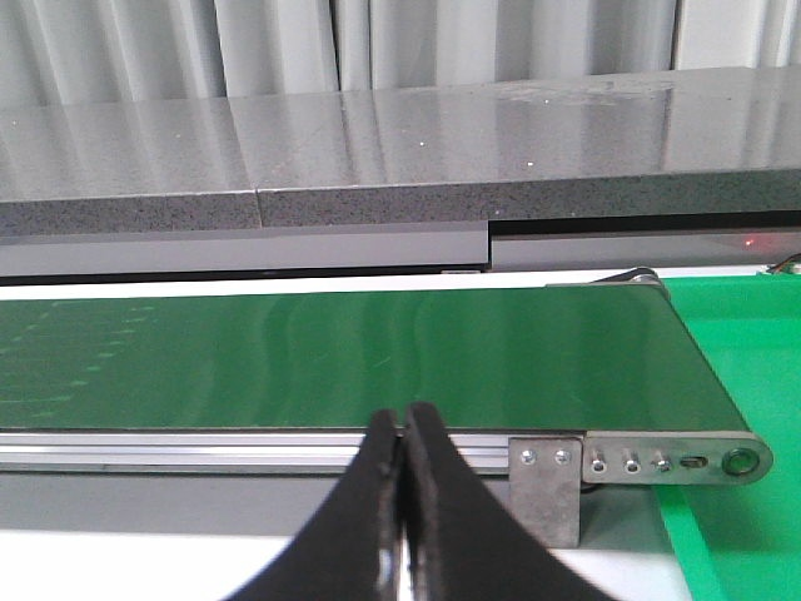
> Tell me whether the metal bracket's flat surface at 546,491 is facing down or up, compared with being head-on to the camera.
Down.
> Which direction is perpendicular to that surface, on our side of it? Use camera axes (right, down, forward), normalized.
(-0.09, 0.46, -0.88)
